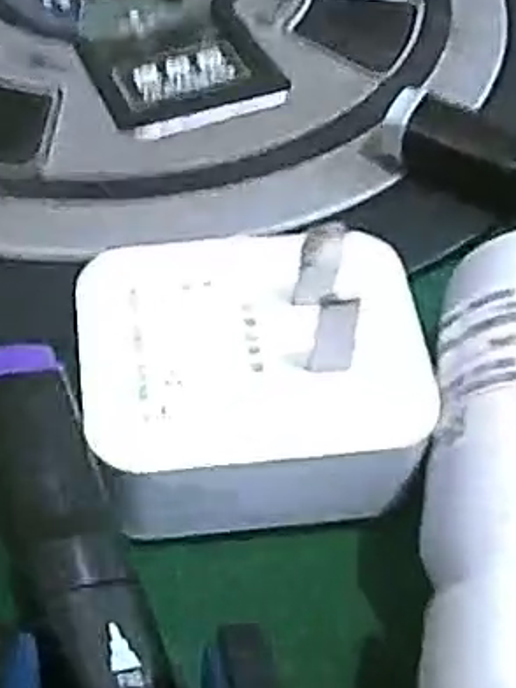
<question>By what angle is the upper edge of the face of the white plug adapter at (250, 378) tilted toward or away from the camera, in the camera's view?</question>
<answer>32 deg away</answer>
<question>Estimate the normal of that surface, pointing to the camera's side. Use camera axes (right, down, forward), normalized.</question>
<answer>(0.02, -0.56, -0.83)</answer>
